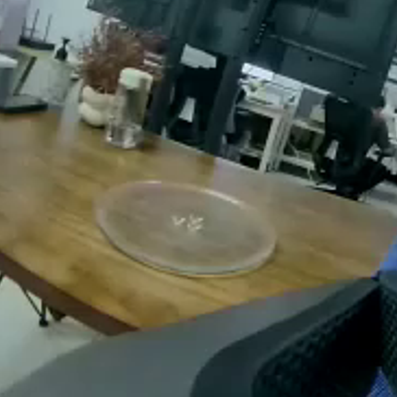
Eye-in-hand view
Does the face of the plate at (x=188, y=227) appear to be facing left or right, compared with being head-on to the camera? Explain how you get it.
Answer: Normal (right, down, forward): (0.19, -0.89, -0.40)
Result: right
